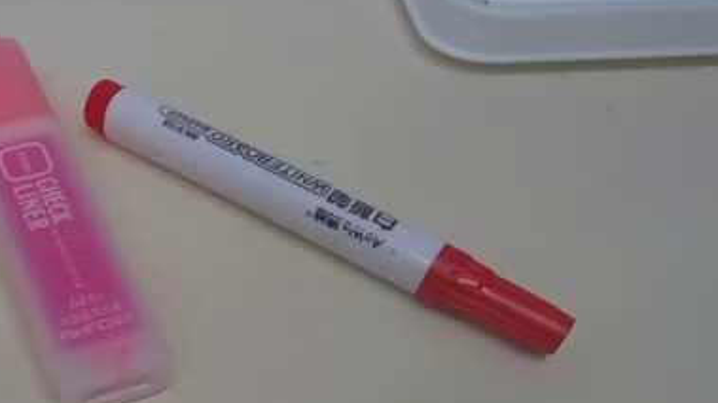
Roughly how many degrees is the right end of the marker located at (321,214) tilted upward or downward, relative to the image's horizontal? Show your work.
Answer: Ends: right (564,339); left (88,96)
Result: Down by 27 degrees
